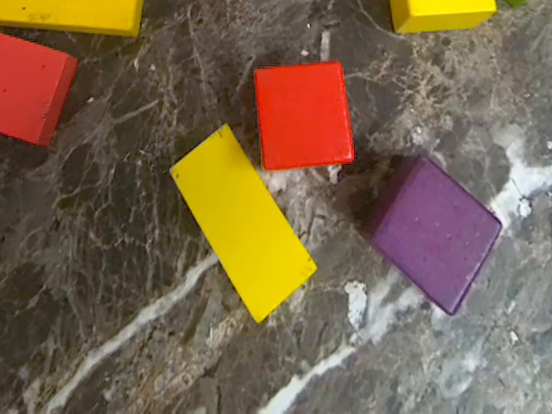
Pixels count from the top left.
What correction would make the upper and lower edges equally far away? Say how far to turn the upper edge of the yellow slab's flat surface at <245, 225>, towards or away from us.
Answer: turn it away from us by 3 degrees
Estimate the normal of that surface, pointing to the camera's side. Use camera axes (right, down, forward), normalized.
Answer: x=0.02, y=0.04, z=-1.00
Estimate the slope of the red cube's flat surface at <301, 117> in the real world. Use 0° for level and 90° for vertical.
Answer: 1 degree
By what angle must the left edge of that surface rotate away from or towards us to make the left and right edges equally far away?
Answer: turn it away from us by 3 degrees
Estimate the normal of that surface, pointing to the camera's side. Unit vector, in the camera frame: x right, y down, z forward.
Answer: x=0.02, y=0.06, z=-1.00
